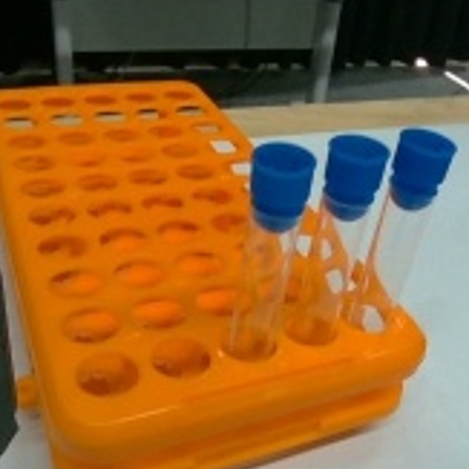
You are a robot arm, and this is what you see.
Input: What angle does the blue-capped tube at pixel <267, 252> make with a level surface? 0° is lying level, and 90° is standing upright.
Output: 85 degrees.
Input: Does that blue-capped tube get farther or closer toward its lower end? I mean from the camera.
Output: Farther.
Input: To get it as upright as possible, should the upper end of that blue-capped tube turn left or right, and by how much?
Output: Turn it left by 2 degrees.
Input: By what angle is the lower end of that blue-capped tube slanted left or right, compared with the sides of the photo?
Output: Left by 10 degrees.
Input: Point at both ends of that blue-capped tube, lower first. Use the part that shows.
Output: <248, 360> and <286, 143>
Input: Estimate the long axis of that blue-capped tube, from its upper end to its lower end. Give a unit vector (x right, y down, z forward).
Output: x=-0.10, y=0.78, z=0.62
